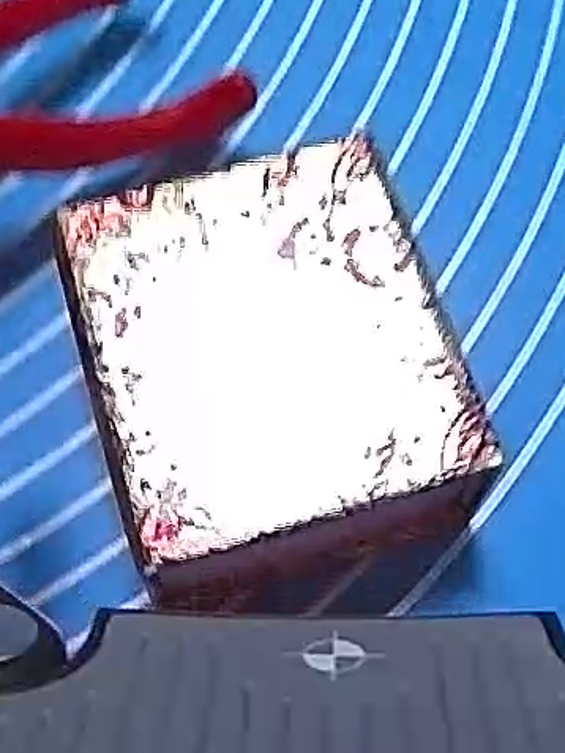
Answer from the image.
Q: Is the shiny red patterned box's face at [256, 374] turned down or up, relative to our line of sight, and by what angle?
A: Up by 19 deg
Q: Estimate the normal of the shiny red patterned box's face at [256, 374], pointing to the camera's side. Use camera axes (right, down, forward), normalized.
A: x=-0.02, y=-0.33, z=-0.95
